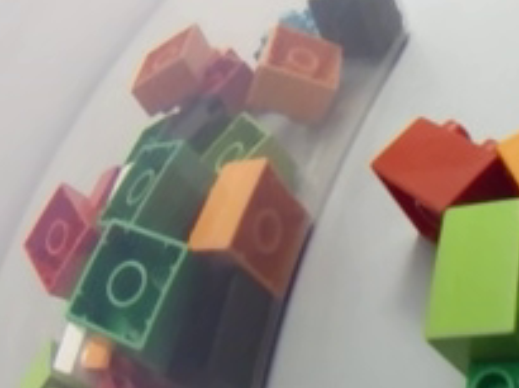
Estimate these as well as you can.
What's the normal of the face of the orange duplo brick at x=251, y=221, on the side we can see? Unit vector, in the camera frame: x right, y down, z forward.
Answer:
(0.75, -0.04, -0.66)
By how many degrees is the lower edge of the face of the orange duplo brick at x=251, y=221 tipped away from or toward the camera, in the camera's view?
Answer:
toward by 2°
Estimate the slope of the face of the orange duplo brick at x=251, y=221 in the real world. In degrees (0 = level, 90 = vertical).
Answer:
85°
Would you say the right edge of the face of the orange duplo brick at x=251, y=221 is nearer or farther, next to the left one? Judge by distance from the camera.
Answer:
farther
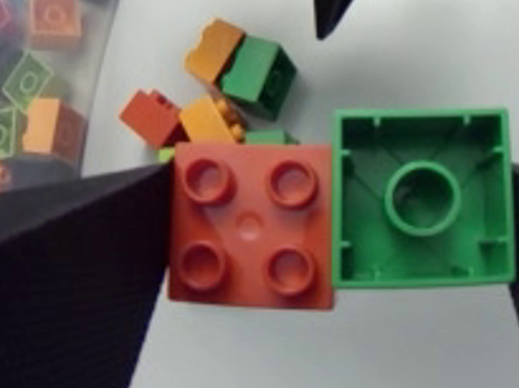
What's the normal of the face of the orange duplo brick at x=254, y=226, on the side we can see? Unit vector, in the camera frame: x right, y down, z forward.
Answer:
(-0.25, 0.06, -0.97)
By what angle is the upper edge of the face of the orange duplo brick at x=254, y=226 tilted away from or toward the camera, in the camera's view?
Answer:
toward by 7°
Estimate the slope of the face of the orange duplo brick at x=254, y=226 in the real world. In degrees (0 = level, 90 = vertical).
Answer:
14°
